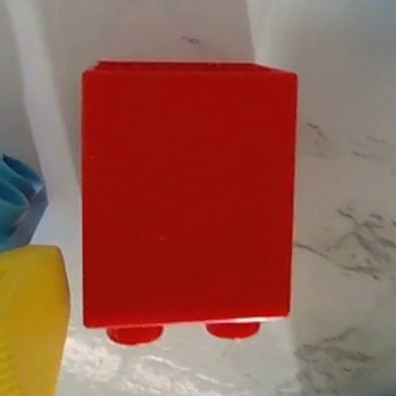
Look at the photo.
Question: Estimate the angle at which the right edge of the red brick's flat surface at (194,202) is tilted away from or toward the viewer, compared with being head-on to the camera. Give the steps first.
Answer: Normal (right, down, forward): (0.13, 0.24, -0.96)
Result: away from the viewer by 7 degrees

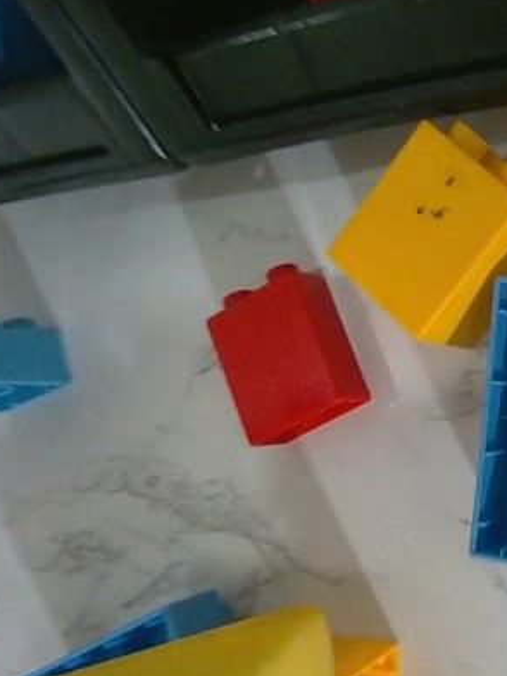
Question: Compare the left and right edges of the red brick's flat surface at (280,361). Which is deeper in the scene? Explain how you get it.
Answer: Normal (right, down, forward): (-0.65, -0.07, -0.76)
Result: the left edge

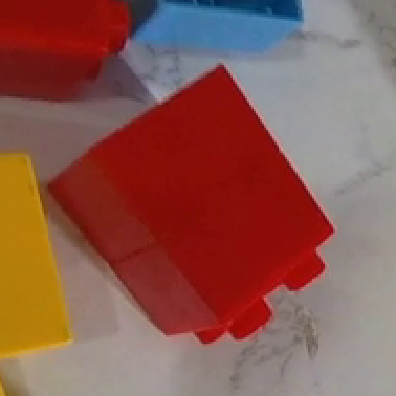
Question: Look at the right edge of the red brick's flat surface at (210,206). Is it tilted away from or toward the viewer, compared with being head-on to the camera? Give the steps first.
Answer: Normal (right, down, forward): (0.37, -0.21, -0.91)
Result: away from the viewer

